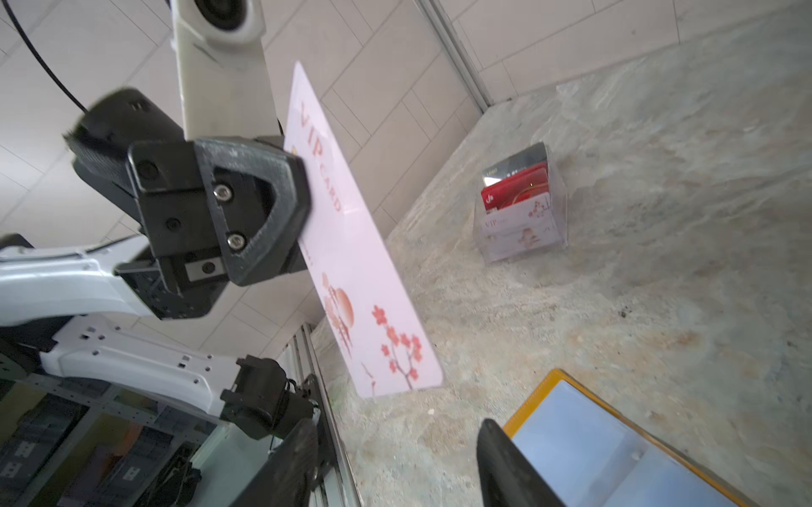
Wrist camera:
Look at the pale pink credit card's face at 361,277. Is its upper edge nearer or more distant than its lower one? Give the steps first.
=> Normal (right, down, forward): x=-0.76, y=0.19, z=-0.62
Result: Nearer
